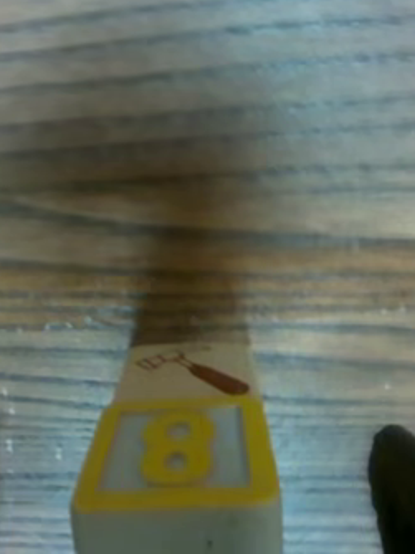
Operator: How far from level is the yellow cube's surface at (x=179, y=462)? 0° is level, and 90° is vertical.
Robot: 85°
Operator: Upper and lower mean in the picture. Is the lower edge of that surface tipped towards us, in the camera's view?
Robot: yes
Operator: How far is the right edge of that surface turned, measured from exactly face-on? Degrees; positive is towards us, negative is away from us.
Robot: 6
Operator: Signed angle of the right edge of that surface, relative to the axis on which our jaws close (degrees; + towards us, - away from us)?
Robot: 3
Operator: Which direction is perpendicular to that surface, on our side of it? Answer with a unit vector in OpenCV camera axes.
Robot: x=-0.04, y=-0.94, z=-0.35
